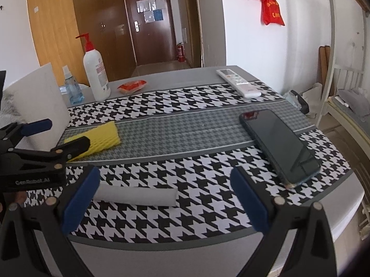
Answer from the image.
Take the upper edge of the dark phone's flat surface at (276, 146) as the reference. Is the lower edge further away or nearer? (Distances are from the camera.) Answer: Nearer
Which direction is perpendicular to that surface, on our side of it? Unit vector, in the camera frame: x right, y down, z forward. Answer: x=-0.07, y=-0.75, z=-0.66
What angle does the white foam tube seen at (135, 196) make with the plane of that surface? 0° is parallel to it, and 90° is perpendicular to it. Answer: 0 degrees
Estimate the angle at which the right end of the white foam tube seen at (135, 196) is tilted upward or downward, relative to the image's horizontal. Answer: 5 degrees down
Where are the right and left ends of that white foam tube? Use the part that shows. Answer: (177, 198) and (94, 191)
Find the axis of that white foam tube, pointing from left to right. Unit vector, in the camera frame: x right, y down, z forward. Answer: x=1.00, y=-0.05, z=-0.05
